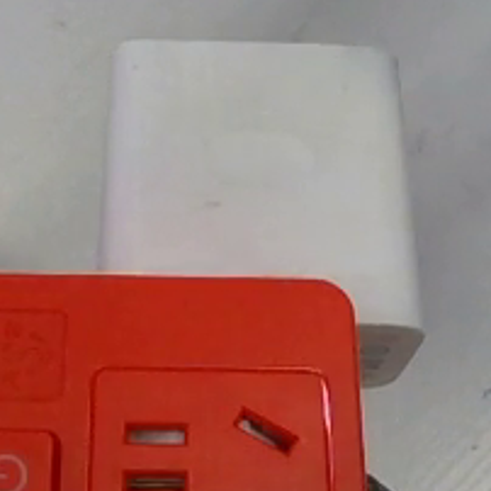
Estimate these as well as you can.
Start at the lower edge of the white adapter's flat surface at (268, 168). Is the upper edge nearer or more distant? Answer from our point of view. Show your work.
Normal (right, down, forward): x=0.08, y=-0.50, z=-0.86
Result: More distant.
